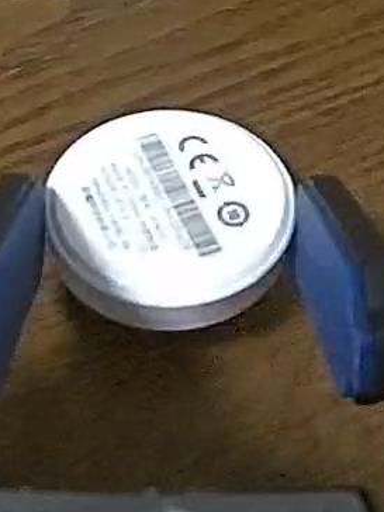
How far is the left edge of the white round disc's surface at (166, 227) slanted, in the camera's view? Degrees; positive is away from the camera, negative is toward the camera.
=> 2
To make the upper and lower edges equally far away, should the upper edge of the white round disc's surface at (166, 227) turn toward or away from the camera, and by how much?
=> Turn it toward the camera by 36 degrees.
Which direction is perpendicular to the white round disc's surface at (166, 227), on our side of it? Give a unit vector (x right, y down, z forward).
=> x=-0.01, y=-0.56, z=-0.83
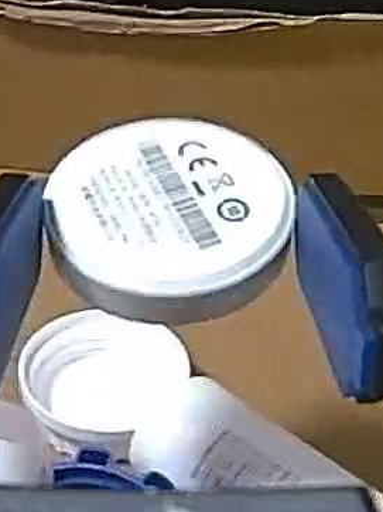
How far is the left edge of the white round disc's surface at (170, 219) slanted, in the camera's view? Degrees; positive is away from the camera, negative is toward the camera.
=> 2
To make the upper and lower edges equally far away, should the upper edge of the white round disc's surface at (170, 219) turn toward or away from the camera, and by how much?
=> Turn it toward the camera by 43 degrees.
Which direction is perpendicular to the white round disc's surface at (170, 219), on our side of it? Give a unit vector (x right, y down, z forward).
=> x=-0.01, y=-0.66, z=-0.75
